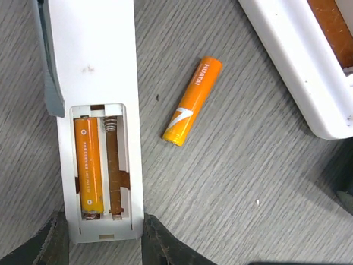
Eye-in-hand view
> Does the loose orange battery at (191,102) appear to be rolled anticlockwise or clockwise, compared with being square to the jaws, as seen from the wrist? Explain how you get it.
Ends: upper (214,58); lower (171,143)
Axis, lower to upper (right, down, forward): (0.44, -0.89, 0.14)
Fingers: (-0.15, -0.65, 0.74)
Result: Clockwise.
